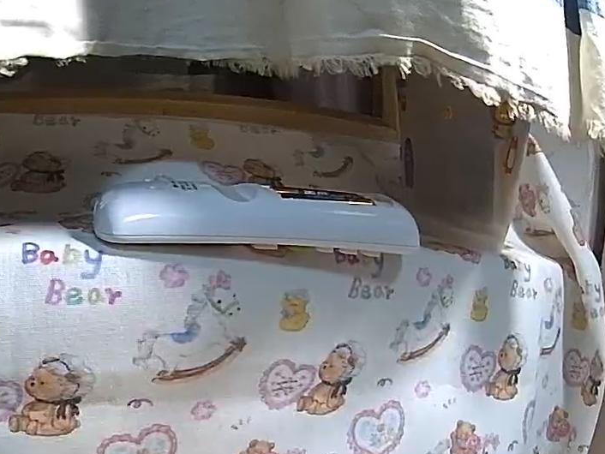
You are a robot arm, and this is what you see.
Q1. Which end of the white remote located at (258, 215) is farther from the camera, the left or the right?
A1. the right end

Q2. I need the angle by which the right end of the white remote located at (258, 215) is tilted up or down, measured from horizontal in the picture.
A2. down by 4 degrees

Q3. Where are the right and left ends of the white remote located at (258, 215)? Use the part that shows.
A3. (419, 232) and (93, 208)

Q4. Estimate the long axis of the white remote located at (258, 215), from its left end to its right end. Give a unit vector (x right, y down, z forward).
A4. x=0.93, y=0.05, z=0.35

